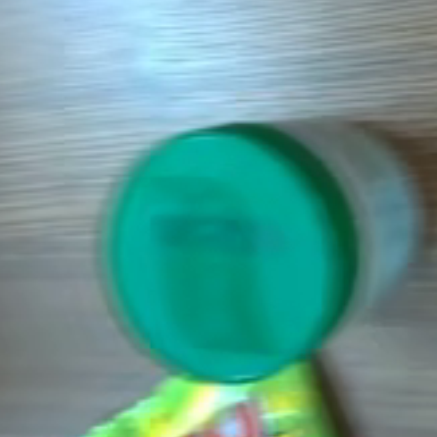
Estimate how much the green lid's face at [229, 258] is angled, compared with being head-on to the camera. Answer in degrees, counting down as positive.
12
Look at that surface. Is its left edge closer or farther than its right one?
Farther.
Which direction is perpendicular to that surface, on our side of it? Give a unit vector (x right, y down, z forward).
x=-0.47, y=0.15, z=-0.87
